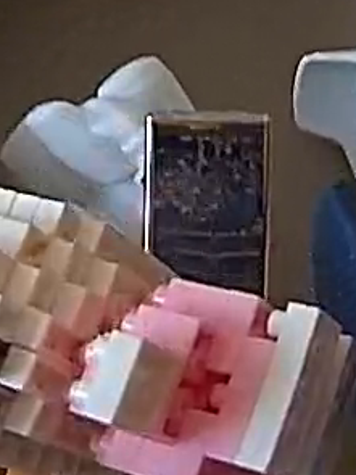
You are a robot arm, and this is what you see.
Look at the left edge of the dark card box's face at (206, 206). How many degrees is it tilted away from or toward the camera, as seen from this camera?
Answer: 6 degrees toward the camera
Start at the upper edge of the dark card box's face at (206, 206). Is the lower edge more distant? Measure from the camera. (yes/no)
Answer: no
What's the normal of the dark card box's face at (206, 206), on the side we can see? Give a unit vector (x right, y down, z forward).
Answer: x=0.08, y=-0.13, z=-0.99
